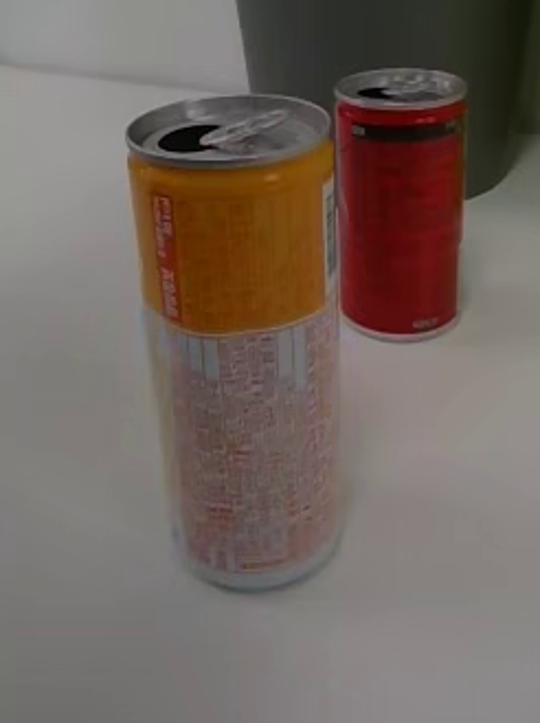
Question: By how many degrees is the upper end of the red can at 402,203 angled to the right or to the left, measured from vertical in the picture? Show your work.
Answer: Ends: upper 402,69; lower 402,339
Result: 0 degrees.

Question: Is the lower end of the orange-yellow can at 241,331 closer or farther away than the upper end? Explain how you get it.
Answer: Ends: lower 266,587; upper 219,97
Axis, upper to lower (right, down, forward): [0.07, 0.84, 0.54]
Result: Farther away.

